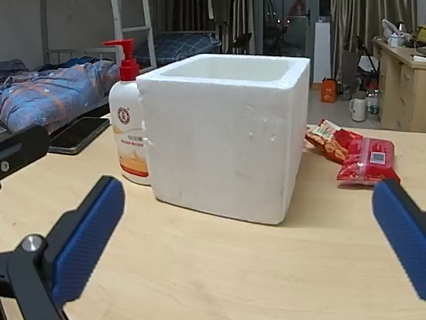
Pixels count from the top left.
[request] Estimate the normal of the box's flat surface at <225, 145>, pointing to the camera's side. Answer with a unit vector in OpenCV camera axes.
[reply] x=-0.39, y=0.45, z=-0.81
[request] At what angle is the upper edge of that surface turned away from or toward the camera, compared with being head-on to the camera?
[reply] 26 deg toward
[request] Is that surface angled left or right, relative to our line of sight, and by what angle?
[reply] 23 deg left
